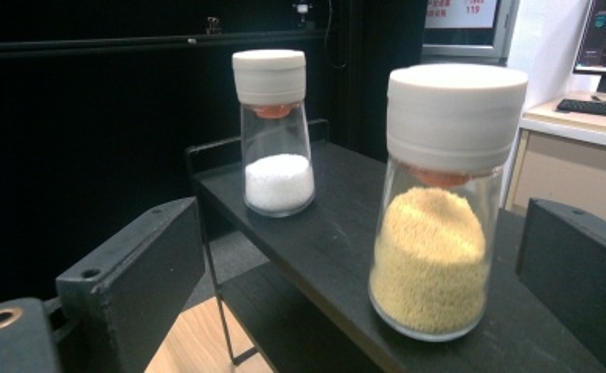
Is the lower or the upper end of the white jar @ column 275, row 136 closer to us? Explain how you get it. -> Ends: lower column 282, row 217; upper column 268, row 50
Axis, upper to lower (right, down, forward): x=0.05, y=0.92, z=0.39
Result: upper
